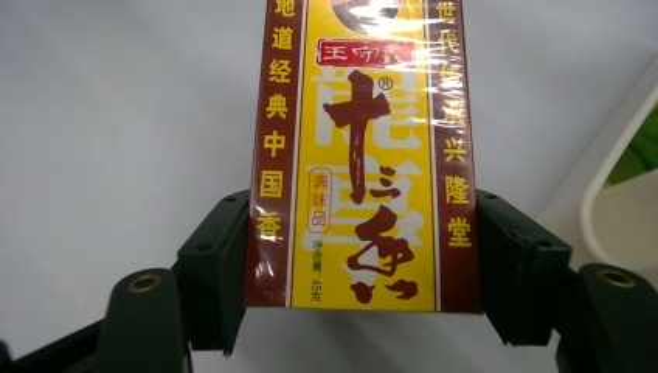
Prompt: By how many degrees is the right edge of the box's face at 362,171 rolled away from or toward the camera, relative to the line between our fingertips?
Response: 1 degree toward the camera

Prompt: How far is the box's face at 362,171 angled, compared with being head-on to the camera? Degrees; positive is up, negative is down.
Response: 16

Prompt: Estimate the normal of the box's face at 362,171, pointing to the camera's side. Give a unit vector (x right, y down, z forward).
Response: x=0.00, y=-0.23, z=-0.97

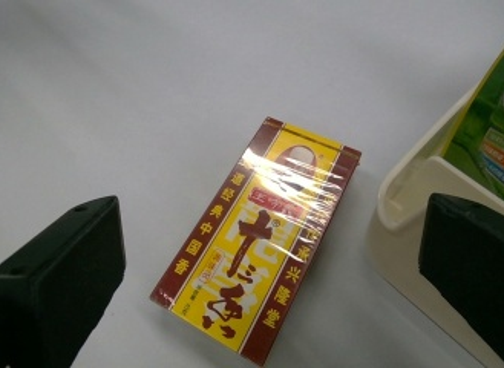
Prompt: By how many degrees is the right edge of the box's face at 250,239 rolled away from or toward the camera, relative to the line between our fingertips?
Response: 4 degrees toward the camera

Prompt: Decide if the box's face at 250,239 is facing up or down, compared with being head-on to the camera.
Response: up

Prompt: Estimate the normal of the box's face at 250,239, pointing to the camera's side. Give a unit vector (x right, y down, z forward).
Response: x=-0.03, y=-0.49, z=-0.87

